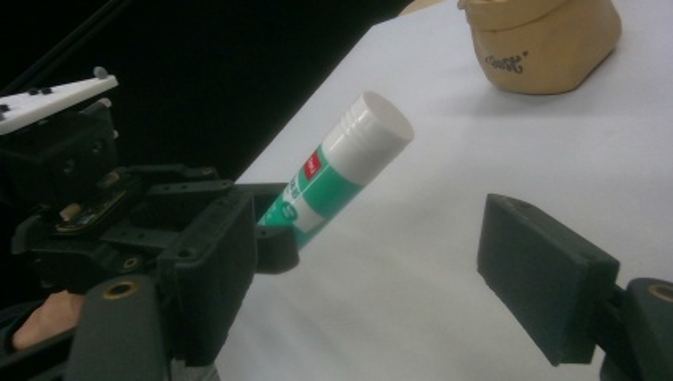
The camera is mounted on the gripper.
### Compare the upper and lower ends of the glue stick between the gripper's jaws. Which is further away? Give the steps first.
Ends: lower (277, 239); upper (394, 106)
Axis, upper to lower (right, down, forward): [-0.60, 0.66, 0.45]
Result: the lower end

